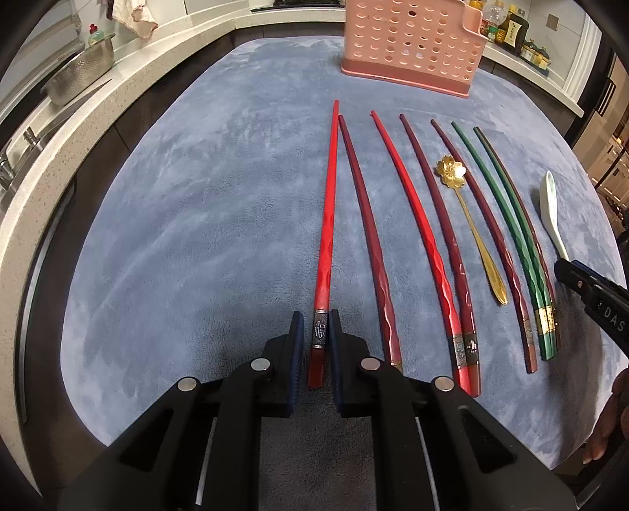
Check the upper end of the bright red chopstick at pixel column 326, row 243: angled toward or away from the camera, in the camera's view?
away from the camera
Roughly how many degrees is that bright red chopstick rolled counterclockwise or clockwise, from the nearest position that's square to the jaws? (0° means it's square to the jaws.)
clockwise by 7 degrees
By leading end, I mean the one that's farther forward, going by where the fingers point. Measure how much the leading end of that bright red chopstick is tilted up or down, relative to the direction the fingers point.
up by 50 degrees
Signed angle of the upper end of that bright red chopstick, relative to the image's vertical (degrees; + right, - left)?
4
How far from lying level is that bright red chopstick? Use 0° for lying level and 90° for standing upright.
0 degrees
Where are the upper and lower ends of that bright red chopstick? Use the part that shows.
column 336, row 99 and column 314, row 387
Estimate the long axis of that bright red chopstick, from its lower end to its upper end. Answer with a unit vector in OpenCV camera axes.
[0.09, -0.90, 0.42]
